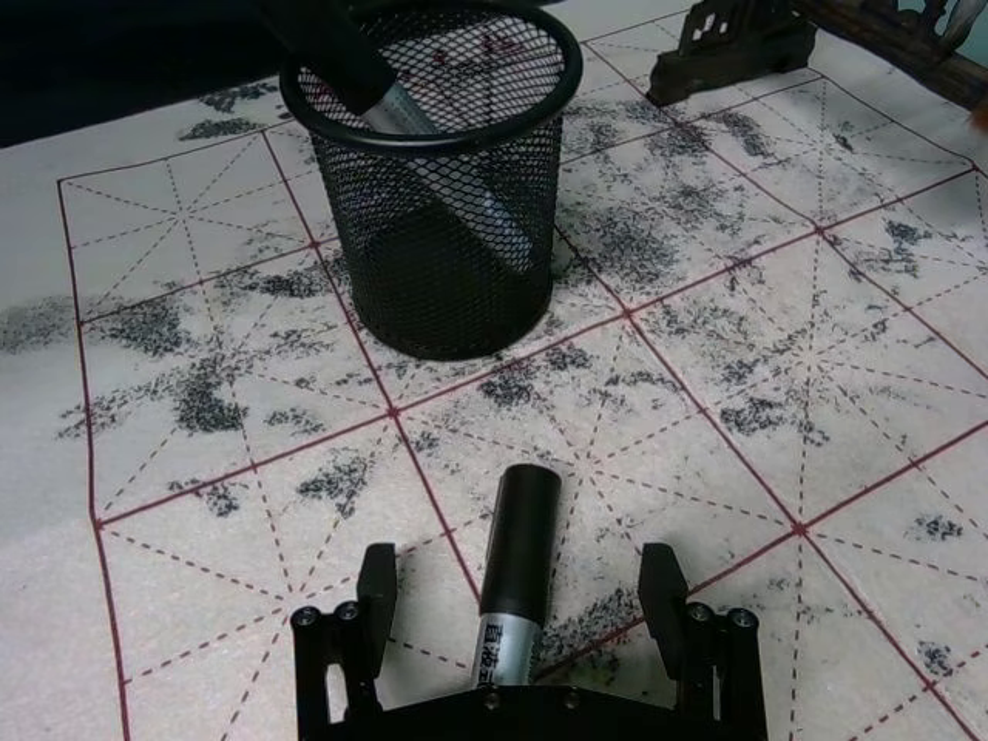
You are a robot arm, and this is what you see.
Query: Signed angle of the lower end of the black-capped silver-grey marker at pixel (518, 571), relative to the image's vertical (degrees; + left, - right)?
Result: 7
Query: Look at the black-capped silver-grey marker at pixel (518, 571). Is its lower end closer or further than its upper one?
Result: Closer.
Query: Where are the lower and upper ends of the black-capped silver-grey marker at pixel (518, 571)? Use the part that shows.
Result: (503, 689) and (531, 464)
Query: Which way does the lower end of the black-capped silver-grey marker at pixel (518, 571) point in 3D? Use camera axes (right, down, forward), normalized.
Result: [-0.15, 0.83, -0.54]
